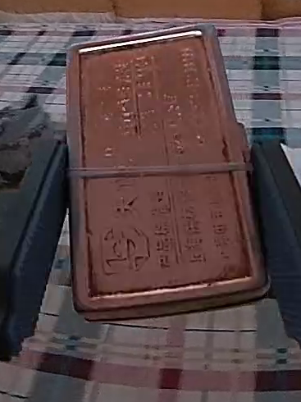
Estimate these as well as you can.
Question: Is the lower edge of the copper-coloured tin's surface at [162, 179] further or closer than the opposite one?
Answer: closer

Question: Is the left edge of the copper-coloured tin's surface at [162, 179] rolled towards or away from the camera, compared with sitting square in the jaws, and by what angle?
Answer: 8 degrees away

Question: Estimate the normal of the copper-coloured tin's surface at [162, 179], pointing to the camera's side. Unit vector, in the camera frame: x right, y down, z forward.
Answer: [-0.14, -0.38, -0.91]

